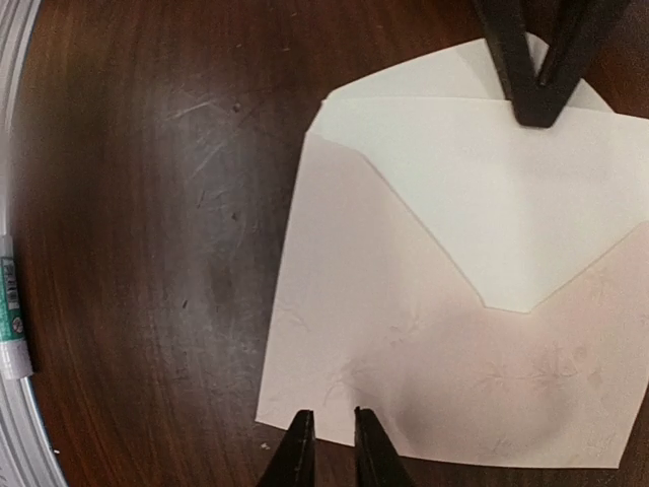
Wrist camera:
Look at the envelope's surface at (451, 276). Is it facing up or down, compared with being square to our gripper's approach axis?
Up.
